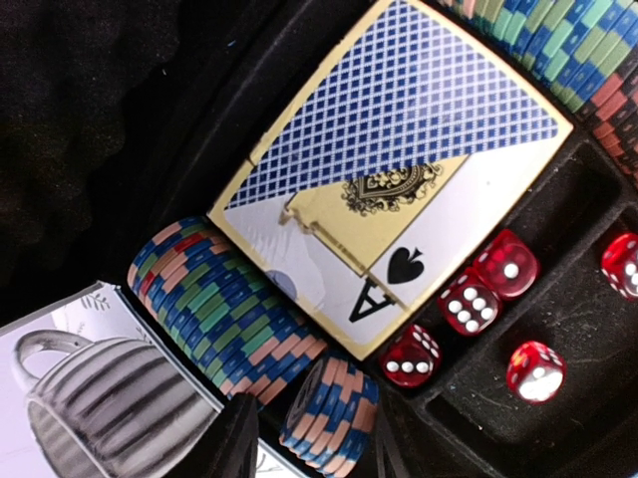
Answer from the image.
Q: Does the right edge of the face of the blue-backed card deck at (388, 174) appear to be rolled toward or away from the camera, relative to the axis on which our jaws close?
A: toward the camera
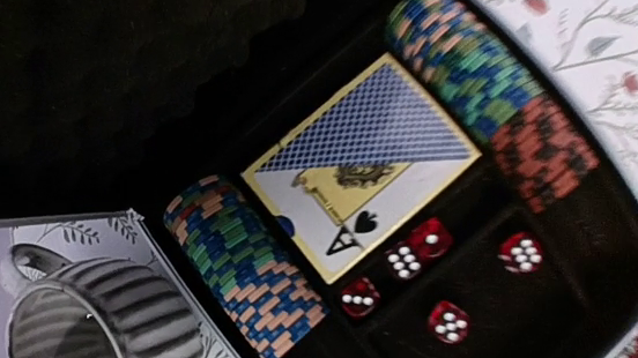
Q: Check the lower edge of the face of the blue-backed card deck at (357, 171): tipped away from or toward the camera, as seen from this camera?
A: toward the camera
